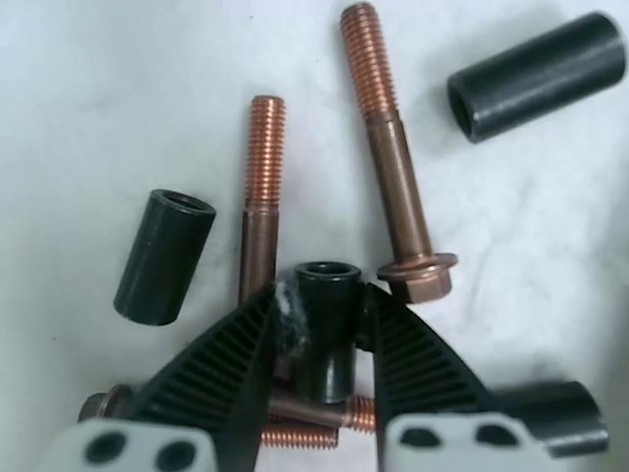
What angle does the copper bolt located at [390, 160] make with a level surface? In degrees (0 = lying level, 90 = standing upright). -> 6°
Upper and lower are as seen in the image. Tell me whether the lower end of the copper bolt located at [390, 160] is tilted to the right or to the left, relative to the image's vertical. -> to the right
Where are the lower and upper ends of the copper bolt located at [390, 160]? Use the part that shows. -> [423, 301] and [355, 4]
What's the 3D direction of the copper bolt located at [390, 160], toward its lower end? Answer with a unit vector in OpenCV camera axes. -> [0.23, 0.97, 0.06]
